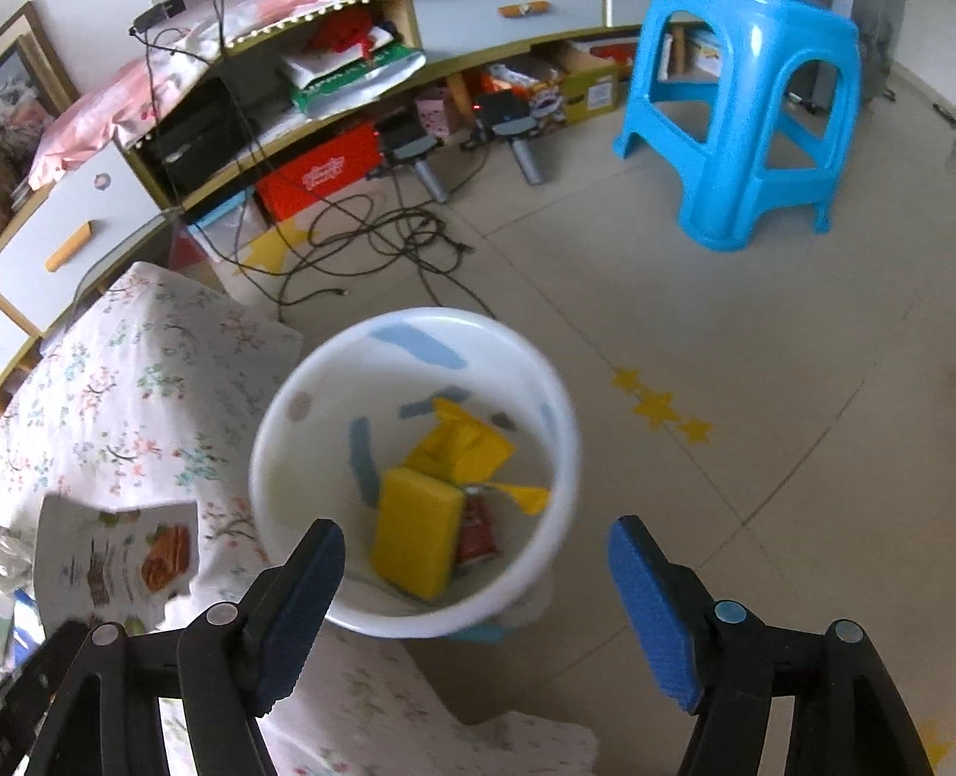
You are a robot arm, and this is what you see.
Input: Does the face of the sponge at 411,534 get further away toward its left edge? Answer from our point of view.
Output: Yes.
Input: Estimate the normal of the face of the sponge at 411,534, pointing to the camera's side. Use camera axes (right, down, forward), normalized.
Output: [-0.31, -0.03, -0.95]
